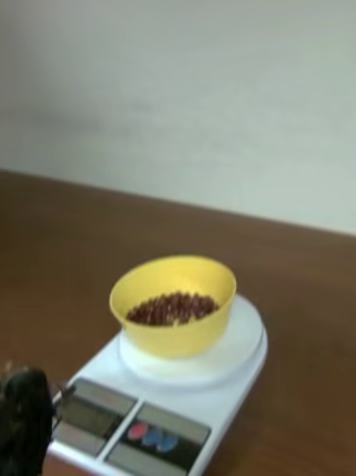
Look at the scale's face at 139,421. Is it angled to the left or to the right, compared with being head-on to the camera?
to the left

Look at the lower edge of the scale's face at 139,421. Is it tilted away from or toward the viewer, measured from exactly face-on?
toward the viewer

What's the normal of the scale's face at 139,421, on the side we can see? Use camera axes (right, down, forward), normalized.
[-0.15, -0.82, -0.55]

